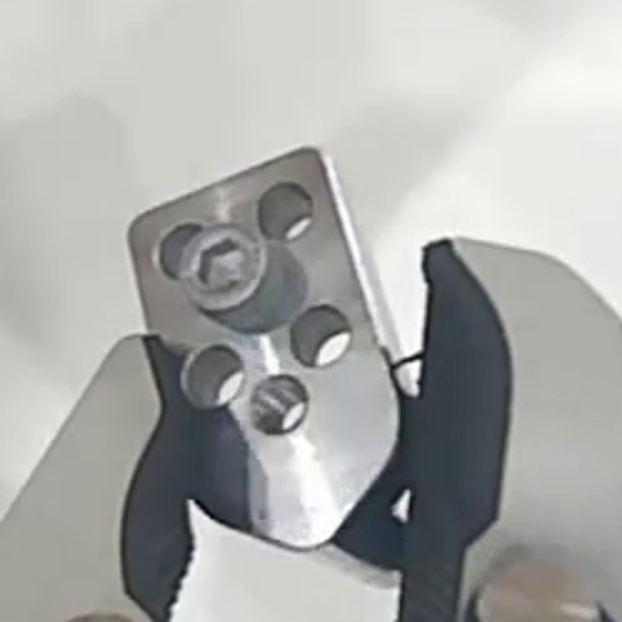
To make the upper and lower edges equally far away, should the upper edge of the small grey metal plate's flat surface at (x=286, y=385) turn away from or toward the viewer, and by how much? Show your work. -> Normal (right, down, forward): (0.00, -0.19, -0.98)
Result: turn it toward the viewer by 7 degrees
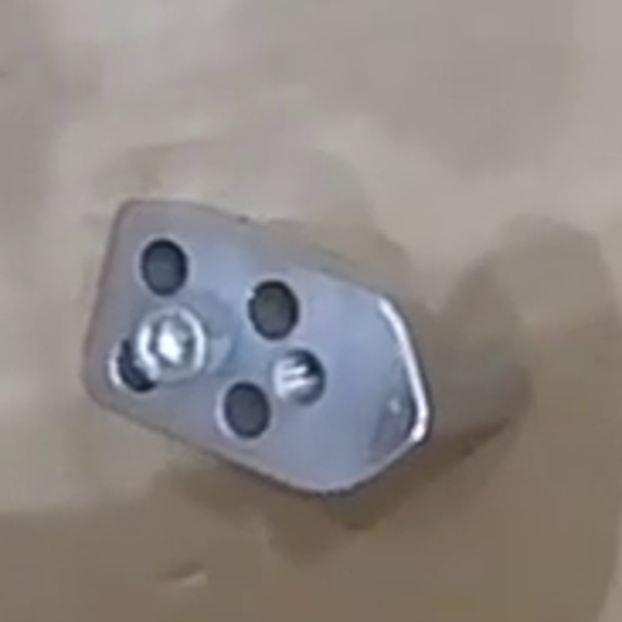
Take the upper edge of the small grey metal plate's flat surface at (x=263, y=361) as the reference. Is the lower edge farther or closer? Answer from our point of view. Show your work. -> Normal (right, down, forward): (-0.29, 0.14, -0.95)
Result: farther
